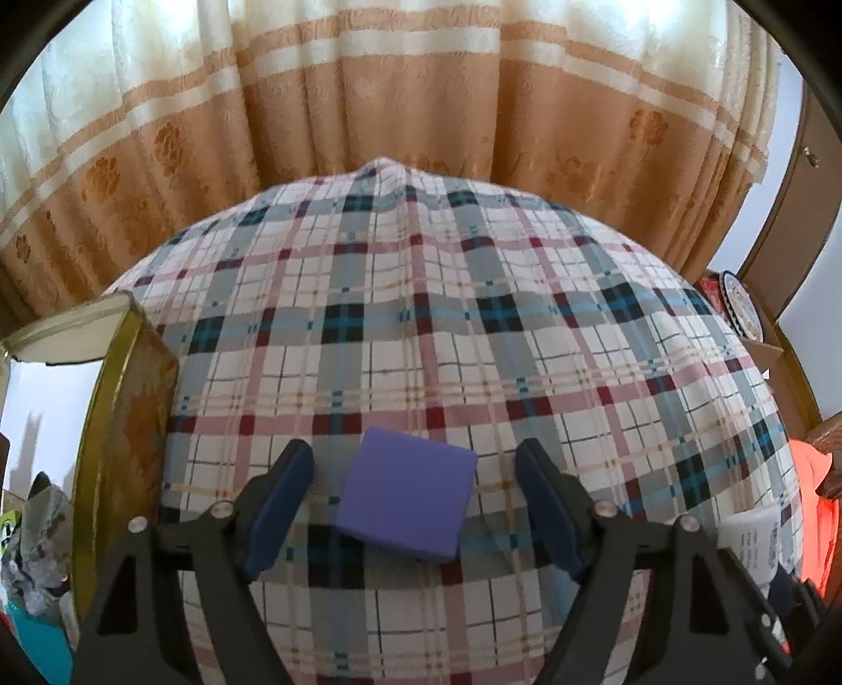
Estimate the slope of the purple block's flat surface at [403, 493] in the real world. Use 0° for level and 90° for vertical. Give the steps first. Normal (right, down, forward): [-0.04, -0.59, -0.81]
Up: [0.01, -0.60, -0.80]
Result: 3°
